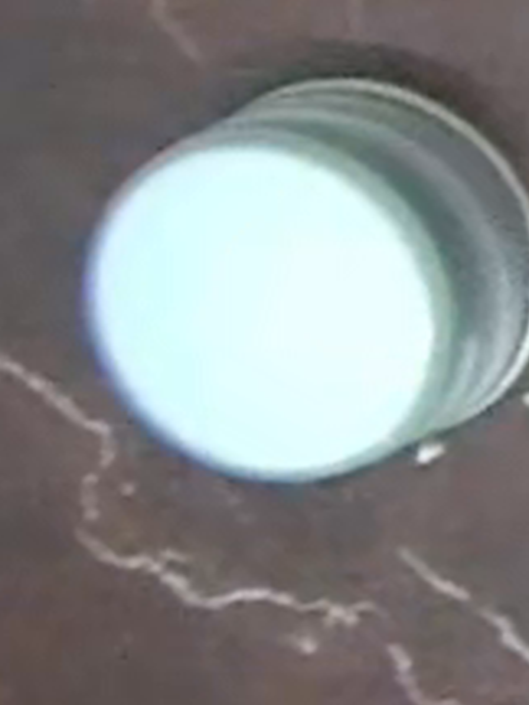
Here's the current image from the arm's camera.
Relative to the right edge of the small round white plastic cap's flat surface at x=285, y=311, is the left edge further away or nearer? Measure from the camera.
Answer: Further away
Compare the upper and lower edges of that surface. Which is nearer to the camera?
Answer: Upper
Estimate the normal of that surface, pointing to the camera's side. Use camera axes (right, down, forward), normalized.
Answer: [-0.67, 0.37, -0.64]
